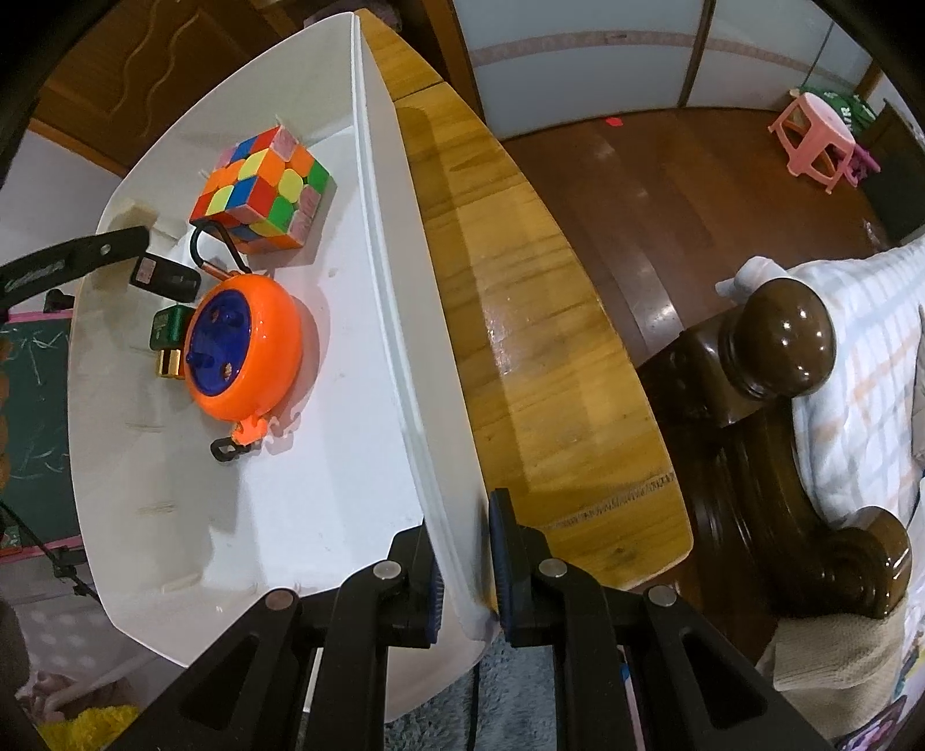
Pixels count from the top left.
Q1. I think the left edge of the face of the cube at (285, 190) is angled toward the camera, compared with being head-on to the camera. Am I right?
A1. Yes

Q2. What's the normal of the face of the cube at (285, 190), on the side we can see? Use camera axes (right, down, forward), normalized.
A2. (0.96, 0.12, -0.25)

